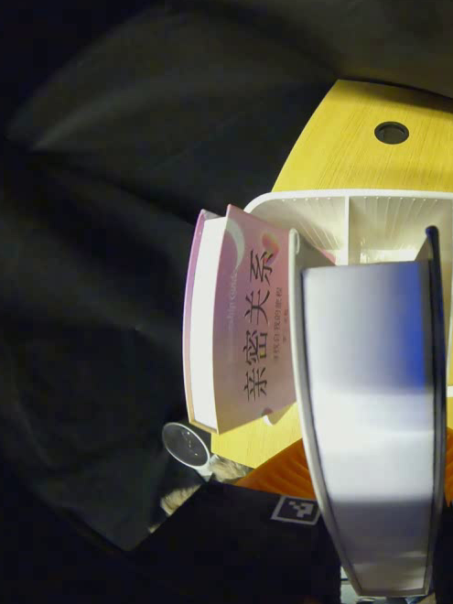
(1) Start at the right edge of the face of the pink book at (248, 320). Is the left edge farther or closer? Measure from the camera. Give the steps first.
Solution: Normal (right, down, forward): x=0.73, y=0.05, z=-0.68
Result: closer
